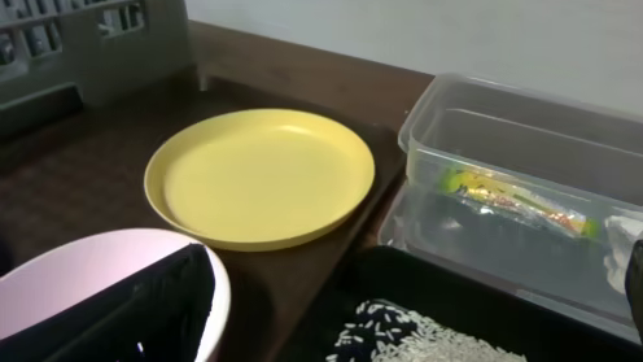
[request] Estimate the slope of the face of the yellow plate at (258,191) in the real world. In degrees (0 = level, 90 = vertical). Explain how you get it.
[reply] Normal (right, down, forward): (0.00, -0.78, -0.63)
Up: (0.00, -0.79, -0.61)
Result: 2°
